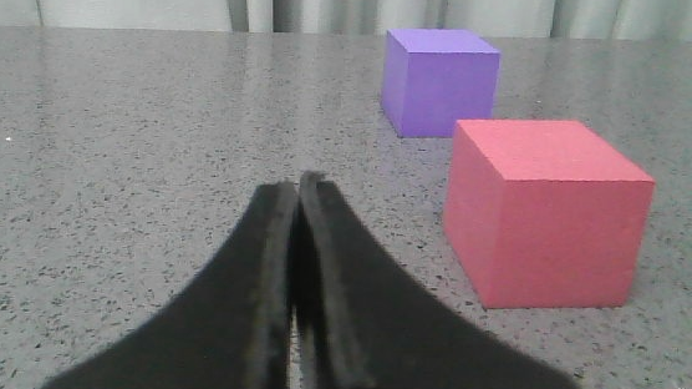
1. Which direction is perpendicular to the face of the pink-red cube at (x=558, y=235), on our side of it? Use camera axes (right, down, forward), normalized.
x=0.11, y=0.49, z=-0.87
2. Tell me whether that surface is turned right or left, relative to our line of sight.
Right.
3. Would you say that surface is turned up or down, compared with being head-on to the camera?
Down.
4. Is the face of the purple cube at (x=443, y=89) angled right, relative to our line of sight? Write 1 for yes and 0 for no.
1
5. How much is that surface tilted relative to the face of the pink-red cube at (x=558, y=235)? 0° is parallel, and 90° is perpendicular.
2 degrees.
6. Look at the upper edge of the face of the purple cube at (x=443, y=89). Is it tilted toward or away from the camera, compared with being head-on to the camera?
Toward.
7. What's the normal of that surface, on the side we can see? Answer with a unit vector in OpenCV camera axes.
x=0.15, y=0.50, z=-0.85
